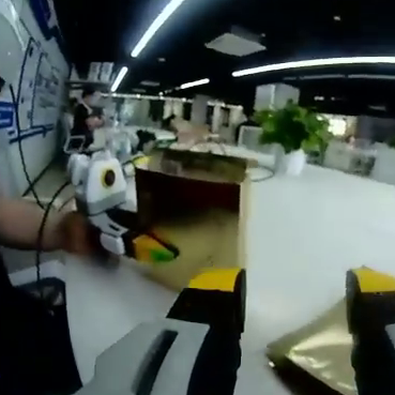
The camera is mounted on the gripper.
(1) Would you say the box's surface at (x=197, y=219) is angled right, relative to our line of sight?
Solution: no
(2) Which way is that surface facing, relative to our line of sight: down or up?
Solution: down
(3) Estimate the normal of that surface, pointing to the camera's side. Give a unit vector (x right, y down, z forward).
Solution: [-0.45, 0.31, -0.84]
